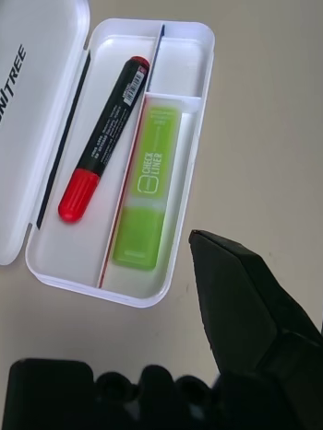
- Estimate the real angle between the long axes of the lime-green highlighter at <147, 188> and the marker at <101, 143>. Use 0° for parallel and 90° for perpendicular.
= 12 deg.
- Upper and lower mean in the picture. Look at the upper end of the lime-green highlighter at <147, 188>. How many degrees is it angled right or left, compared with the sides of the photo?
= Right by 11 deg.
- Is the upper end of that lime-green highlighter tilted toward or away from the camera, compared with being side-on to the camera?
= Away.
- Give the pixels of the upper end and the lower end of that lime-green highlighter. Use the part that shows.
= <163, 105> and <132, 267>
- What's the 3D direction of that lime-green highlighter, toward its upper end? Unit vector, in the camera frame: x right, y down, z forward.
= [0.16, -0.94, 0.31]
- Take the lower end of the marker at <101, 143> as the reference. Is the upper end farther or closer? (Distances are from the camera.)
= Farther.
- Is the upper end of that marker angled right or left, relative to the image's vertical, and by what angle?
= Right by 25 deg.
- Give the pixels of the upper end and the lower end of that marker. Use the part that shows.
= <142, 57> and <64, 221>
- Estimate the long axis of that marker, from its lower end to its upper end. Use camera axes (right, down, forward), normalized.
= [0.35, -0.88, 0.31]
